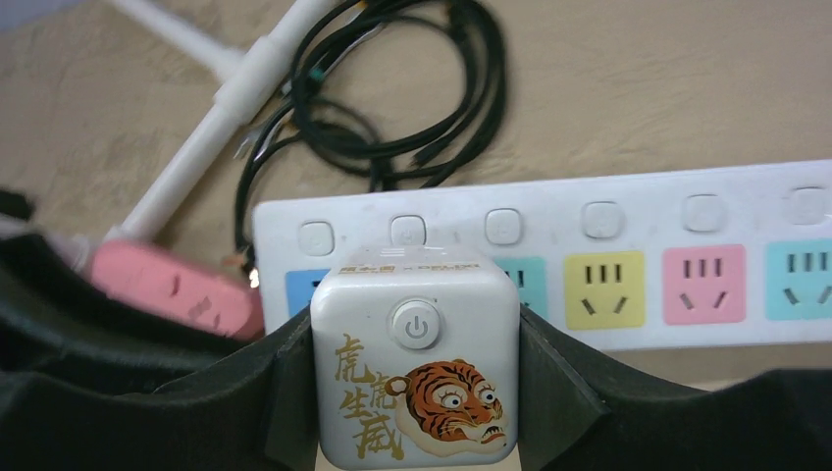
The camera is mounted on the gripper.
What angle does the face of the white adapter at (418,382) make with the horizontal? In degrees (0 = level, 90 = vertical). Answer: 24 deg
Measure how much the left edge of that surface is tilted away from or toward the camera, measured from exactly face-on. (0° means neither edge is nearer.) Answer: 0 deg
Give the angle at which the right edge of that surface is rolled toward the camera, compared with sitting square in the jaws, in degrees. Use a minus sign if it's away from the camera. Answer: 0
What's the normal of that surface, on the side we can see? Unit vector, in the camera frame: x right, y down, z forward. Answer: (-0.01, -0.03, -1.00)
